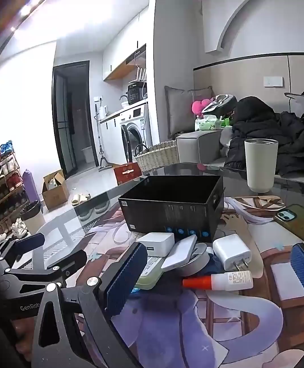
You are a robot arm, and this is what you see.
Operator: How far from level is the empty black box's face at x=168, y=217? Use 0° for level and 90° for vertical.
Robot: 89°
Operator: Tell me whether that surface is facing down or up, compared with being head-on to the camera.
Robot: down
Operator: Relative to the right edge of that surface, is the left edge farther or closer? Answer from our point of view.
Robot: farther
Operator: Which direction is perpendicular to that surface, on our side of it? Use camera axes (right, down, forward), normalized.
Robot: [-0.51, 0.39, -0.77]
